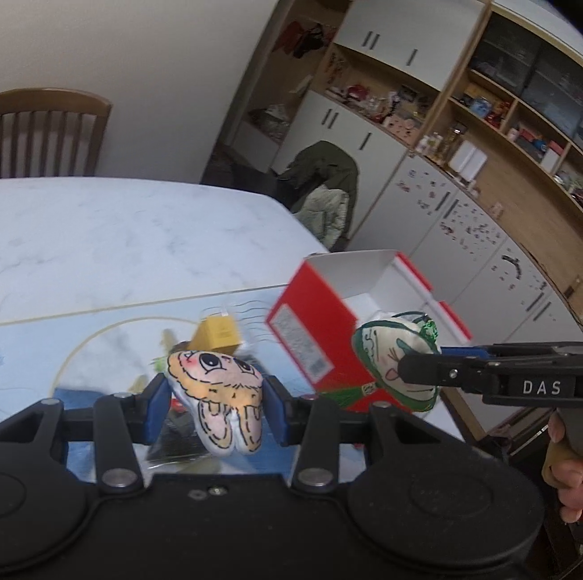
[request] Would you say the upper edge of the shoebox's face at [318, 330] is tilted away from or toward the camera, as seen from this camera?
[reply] toward
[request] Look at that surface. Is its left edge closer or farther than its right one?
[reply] farther
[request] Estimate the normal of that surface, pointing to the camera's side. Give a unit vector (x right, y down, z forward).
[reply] [-0.65, 0.14, -0.75]
